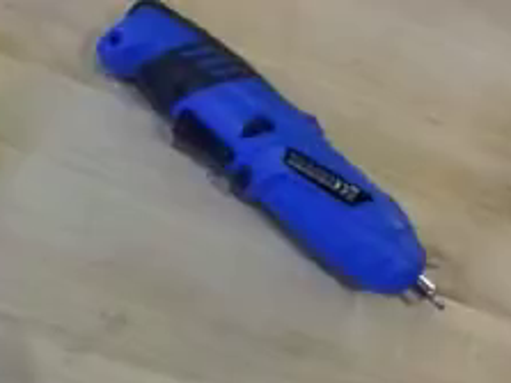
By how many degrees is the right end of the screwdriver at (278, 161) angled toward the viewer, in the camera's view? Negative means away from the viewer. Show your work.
Ends: right (430, 305); left (120, 11)
Axis, left to right (right, down, forward): x=0.74, y=0.68, z=0.02
Result: -1
